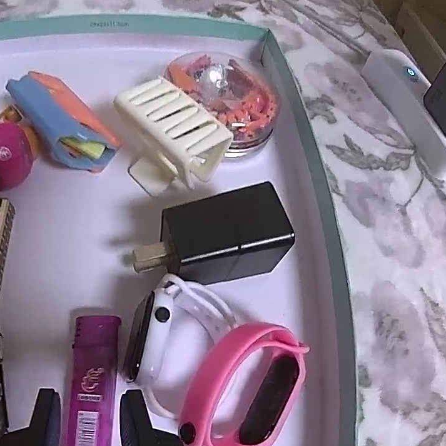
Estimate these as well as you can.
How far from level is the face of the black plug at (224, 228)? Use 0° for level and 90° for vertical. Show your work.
Normal (right, down, forward): [0.16, -0.45, -0.88]
Up: [0.23, -0.48, -0.85]
Result: 4°
